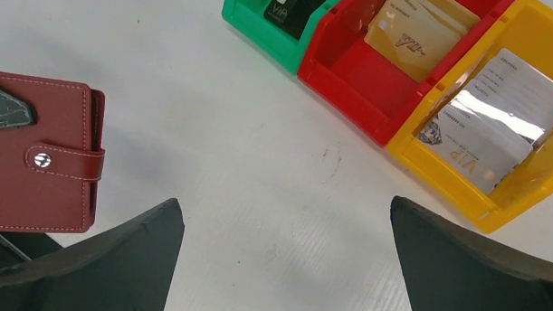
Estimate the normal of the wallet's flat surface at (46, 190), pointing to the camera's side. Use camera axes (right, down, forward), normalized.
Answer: [0.17, 0.18, -0.97]
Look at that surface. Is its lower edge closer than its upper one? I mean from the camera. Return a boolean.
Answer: false
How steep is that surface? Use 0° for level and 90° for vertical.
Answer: 33 degrees
